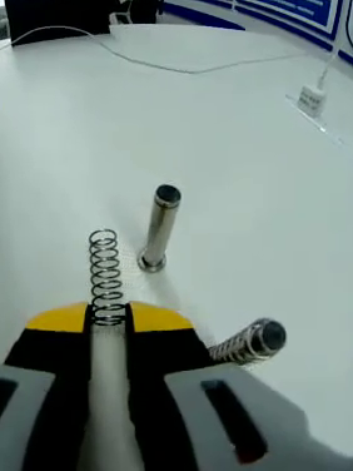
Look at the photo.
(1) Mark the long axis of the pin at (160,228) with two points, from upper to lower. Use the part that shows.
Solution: (171,185) and (148,271)
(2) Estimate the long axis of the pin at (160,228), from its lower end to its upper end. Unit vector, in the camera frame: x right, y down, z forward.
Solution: x=0.20, y=-0.56, z=-0.81
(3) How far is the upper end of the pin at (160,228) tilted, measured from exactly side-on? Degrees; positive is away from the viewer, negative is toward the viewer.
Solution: -56
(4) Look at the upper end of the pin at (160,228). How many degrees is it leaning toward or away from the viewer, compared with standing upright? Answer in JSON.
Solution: {"direction": "none", "degrees": 0}
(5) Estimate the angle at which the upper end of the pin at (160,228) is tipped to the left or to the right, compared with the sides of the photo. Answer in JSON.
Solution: {"direction": "right", "degrees": 15}
